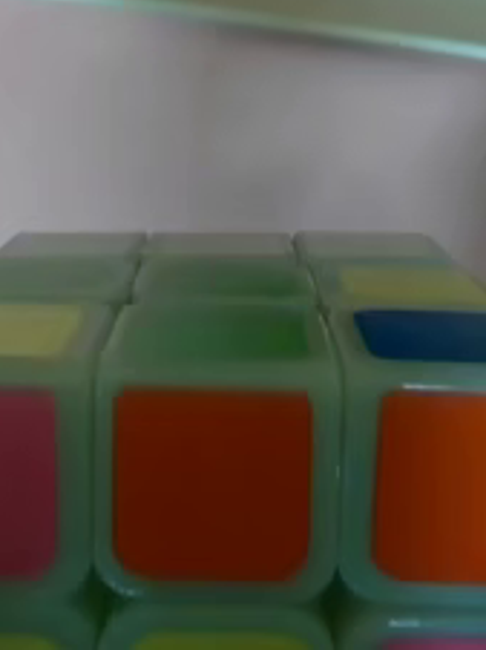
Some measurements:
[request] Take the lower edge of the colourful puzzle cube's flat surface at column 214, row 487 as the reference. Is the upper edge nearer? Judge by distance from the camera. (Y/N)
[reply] Y
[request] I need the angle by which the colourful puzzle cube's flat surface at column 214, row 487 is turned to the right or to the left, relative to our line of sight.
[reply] 0 degrees
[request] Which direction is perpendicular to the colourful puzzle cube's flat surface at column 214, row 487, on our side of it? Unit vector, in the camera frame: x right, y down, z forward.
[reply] x=0.03, y=0.29, z=-0.96
